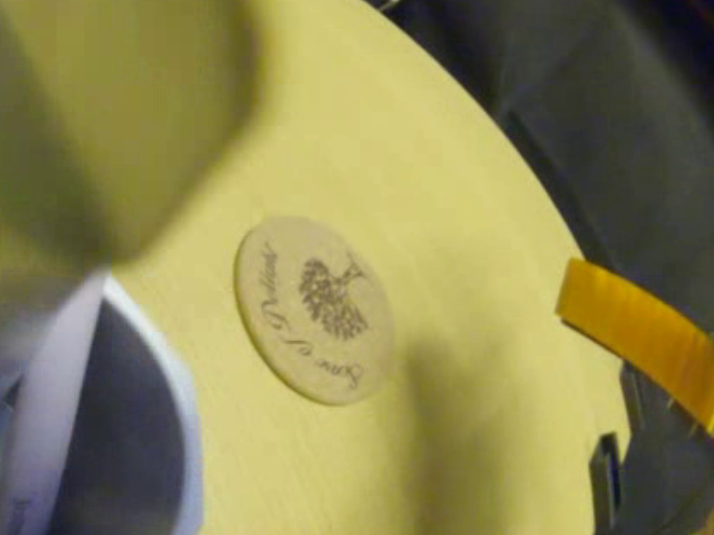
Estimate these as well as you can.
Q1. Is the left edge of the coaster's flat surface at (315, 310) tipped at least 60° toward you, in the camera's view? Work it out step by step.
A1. Normal (right, down, forward): (0.67, -0.44, -0.60)
Result: no

